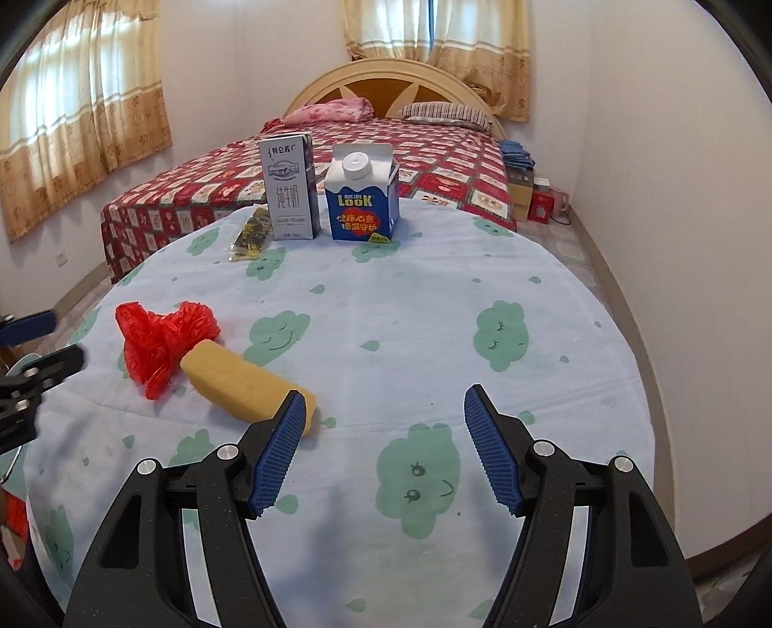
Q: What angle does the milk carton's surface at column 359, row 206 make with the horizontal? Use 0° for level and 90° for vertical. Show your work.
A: Normal (right, down, forward): x=-0.18, y=0.70, z=-0.69
Up: x=-0.04, y=-0.75, z=-0.65
Result: 86°
